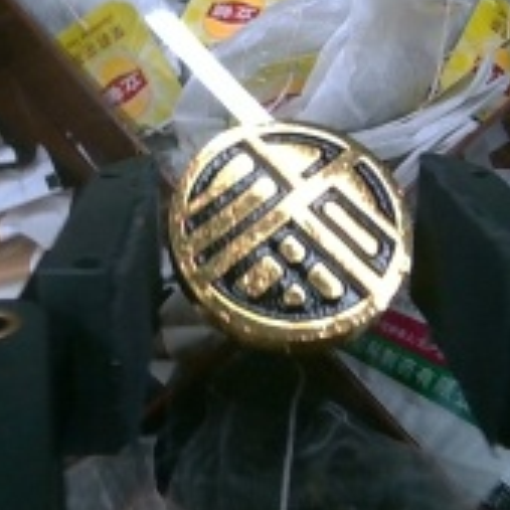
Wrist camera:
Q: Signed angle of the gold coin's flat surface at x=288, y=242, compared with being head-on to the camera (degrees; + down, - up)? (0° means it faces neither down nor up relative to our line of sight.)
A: -24
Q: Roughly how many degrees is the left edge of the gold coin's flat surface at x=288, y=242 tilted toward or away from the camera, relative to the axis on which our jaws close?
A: 0°
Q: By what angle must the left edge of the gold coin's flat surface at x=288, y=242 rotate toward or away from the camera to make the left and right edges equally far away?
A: Turn it away from the camera by 5°
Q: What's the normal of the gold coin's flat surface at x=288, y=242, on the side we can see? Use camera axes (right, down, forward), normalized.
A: [0.03, -0.38, -0.92]
